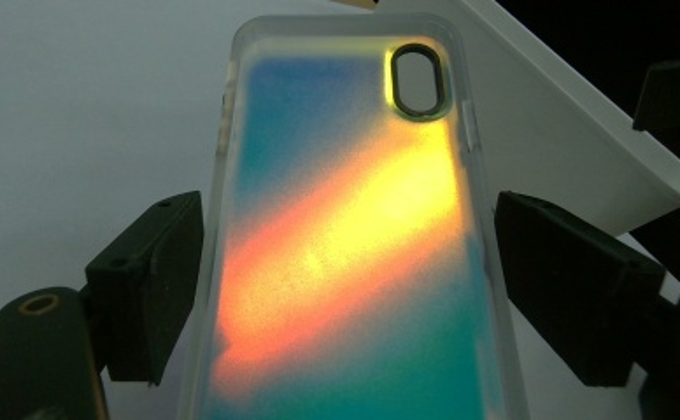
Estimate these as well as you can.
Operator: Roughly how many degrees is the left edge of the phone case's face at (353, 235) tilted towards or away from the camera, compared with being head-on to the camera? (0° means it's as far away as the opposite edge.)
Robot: 6° towards.
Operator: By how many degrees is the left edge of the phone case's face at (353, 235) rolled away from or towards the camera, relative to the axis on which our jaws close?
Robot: 0°.
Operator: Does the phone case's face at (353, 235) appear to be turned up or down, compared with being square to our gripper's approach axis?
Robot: Up.
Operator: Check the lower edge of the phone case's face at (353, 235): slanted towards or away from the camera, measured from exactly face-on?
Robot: Towards.
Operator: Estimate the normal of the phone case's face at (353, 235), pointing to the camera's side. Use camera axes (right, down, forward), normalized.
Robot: (0.07, -0.41, -0.91)
